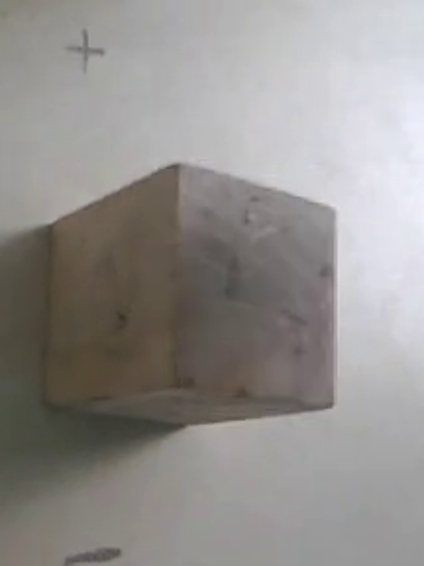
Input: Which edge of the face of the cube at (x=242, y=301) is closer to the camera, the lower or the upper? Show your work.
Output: Normal (right, down, forward): (0.63, -0.18, -0.76)
Result: the lower edge
